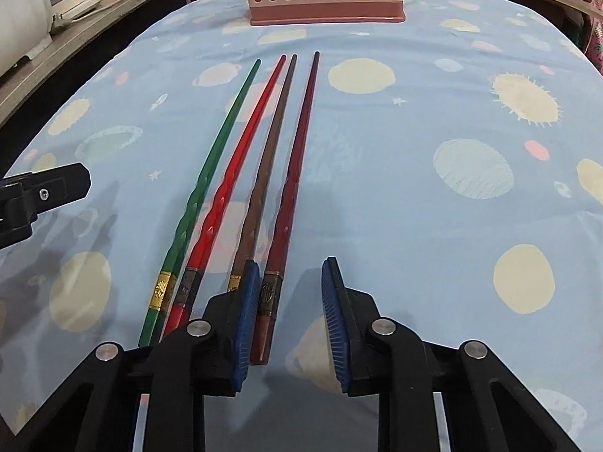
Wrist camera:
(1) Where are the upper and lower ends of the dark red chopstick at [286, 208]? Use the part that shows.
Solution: [317, 51] and [256, 365]
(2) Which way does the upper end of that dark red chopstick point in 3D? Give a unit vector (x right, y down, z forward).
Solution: (0.13, -0.84, 0.52)
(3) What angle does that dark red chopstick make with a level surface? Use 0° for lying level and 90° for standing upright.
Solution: 1°.
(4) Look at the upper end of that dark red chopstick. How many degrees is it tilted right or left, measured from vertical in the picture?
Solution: Right by 11°.
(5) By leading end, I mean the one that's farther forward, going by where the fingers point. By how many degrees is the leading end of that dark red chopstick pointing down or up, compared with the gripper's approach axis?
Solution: Up by 38°.
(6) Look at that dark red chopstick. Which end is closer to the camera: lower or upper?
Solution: The lower end.
